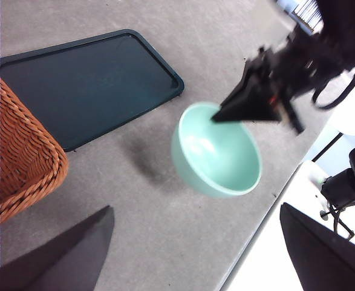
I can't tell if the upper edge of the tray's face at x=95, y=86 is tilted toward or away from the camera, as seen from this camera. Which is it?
away
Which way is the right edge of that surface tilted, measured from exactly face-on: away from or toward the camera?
away
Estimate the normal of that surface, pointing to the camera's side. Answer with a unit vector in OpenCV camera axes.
[0.39, -0.51, -0.77]
